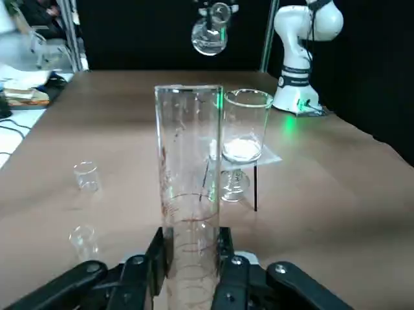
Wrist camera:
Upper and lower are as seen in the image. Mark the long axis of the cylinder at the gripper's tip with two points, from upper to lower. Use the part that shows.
(189, 85) and (190, 309)
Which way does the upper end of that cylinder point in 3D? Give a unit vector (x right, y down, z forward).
(0.01, -0.97, -0.25)
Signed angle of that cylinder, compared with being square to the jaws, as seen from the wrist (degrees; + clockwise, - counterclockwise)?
1
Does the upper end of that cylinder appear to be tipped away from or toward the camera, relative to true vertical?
away
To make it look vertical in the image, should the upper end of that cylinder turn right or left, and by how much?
0 deg
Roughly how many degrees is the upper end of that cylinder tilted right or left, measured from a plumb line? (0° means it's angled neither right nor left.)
2 deg left
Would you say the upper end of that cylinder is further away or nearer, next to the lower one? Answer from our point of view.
nearer
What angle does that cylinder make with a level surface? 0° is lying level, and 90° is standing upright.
72 deg
